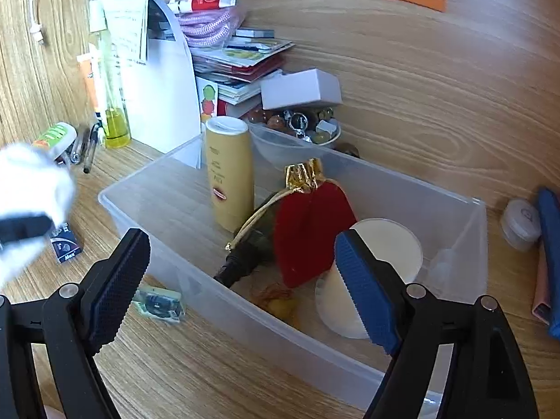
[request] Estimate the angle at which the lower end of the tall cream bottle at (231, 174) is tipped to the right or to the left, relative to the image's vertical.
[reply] 6 degrees to the right
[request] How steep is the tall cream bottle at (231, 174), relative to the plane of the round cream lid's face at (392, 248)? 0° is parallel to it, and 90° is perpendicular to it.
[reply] 85 degrees
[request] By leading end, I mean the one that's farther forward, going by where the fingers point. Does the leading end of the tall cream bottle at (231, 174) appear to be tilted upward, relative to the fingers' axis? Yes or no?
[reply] no
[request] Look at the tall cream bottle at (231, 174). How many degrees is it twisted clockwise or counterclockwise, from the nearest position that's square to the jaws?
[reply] 4 degrees counterclockwise
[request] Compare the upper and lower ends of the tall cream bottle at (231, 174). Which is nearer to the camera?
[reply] the upper end
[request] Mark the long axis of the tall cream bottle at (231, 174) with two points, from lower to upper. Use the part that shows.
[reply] (237, 232) and (225, 115)
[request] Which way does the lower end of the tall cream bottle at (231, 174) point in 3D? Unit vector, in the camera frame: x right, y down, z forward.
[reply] x=-0.01, y=0.77, z=0.64
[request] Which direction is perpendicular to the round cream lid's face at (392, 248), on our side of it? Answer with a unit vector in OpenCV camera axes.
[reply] x=0.04, y=-0.72, z=-0.69
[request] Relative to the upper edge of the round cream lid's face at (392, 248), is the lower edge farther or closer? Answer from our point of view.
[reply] closer
